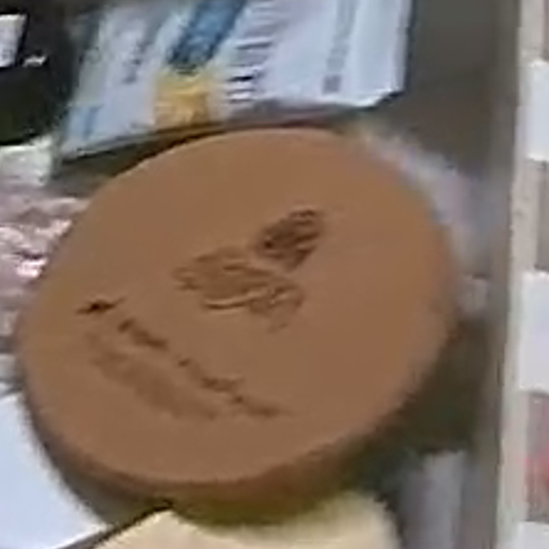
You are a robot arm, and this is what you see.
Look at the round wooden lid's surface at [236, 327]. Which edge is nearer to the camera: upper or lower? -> the lower edge
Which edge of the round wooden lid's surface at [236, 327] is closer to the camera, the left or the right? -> the right edge
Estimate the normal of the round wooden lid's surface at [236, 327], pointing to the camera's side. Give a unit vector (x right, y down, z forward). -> (-0.27, -0.57, -0.77)
